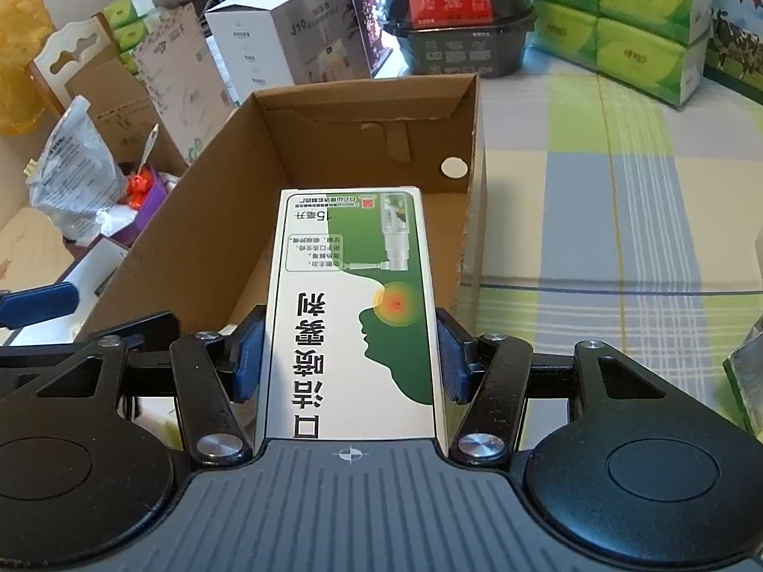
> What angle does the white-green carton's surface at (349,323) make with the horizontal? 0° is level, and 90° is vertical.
12 deg
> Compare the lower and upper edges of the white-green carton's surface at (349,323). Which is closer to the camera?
lower
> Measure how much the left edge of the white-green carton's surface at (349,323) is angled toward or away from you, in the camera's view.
away by 3 deg
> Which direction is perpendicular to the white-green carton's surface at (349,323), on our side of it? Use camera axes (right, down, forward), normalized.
[0.00, -0.55, -0.84]
